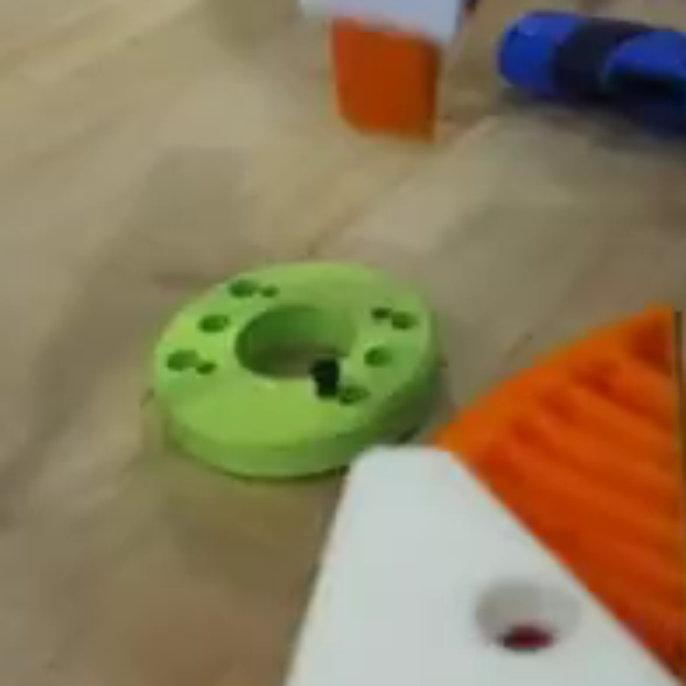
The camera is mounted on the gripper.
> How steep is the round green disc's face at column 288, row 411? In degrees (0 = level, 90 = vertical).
1°.
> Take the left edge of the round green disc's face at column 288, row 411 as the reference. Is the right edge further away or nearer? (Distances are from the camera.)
Nearer.
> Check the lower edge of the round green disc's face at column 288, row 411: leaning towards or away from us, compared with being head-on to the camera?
Towards us.
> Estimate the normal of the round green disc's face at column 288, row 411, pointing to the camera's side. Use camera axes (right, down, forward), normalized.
(-0.12, -0.76, -0.64)
